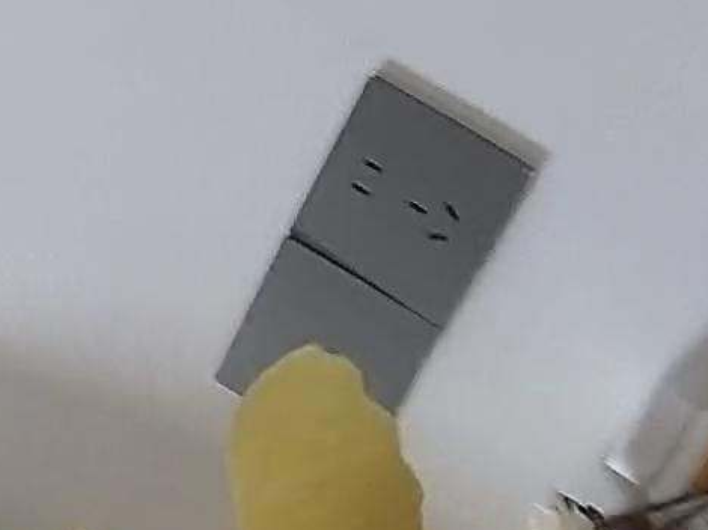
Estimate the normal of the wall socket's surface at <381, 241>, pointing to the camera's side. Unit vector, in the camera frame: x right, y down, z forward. (-0.30, 0.18, -0.94)
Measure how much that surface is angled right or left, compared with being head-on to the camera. left by 16°
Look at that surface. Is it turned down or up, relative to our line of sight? down
